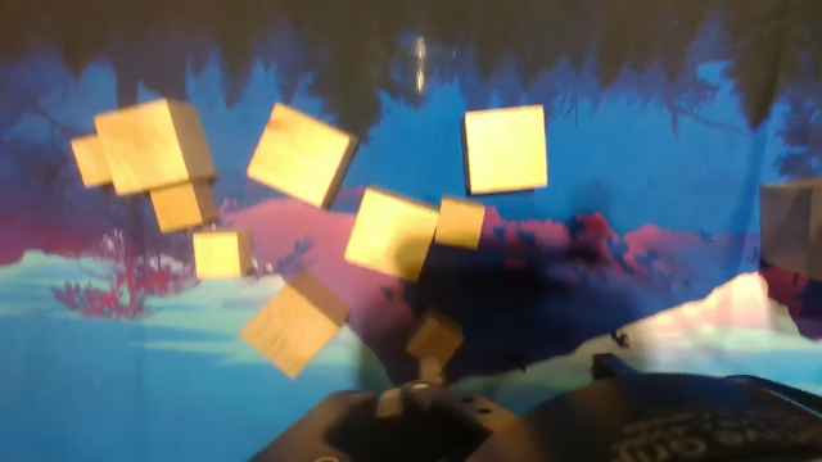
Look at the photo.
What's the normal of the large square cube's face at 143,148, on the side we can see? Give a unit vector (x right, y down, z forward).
[-0.02, 0.16, -0.99]

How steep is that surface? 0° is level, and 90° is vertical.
1°

